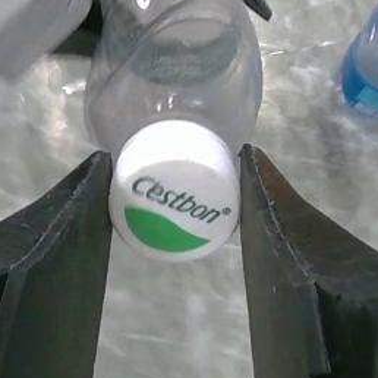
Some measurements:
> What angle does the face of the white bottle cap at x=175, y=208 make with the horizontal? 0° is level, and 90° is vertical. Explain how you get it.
Normal (right, down, forward): x=0.05, y=0.51, z=-0.86
Up: x=-0.05, y=-0.04, z=-1.00
Result: 33 degrees.
